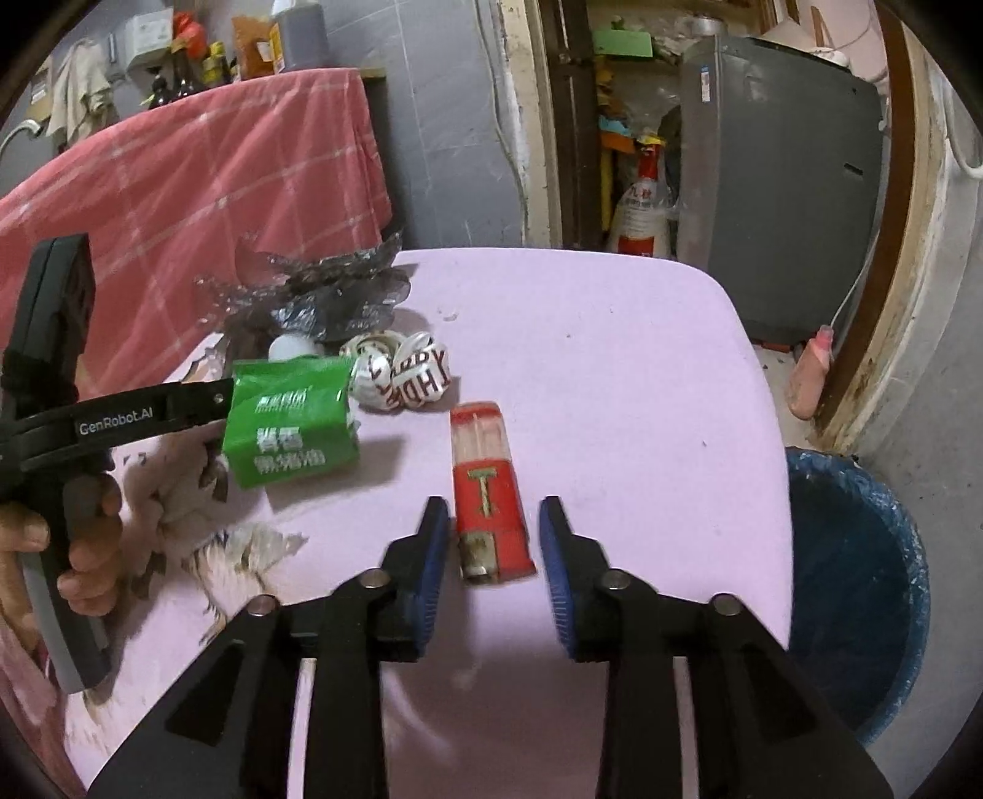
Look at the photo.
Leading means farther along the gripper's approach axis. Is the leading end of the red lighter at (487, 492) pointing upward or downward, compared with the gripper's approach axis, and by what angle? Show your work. Ends: upper (478, 401); lower (495, 584)
Axis, lower to upper (right, down, forward): x=-0.08, y=-0.65, z=0.76
Fingers: x=-0.01, y=-0.23, z=0.97
Result: upward by 27°
